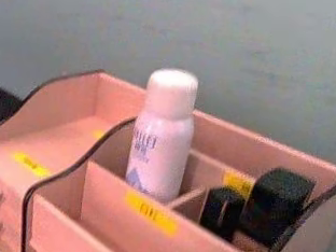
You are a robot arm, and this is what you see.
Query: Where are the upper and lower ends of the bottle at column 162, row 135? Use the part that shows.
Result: column 176, row 70 and column 149, row 199
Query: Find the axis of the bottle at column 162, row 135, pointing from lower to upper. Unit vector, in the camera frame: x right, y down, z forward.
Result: (0.18, -0.93, -0.32)
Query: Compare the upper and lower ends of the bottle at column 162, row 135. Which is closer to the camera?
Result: the upper end
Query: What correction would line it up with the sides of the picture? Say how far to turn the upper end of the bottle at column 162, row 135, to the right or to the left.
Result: turn it 12° to the left
